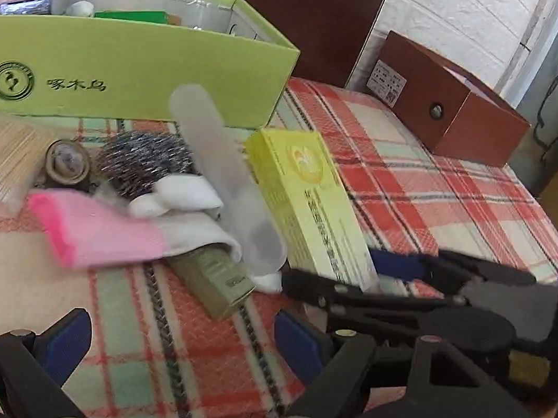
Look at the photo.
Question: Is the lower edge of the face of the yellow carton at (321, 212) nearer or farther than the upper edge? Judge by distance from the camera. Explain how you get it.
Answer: Normal (right, down, forward): (0.67, -0.35, -0.65)
Result: nearer

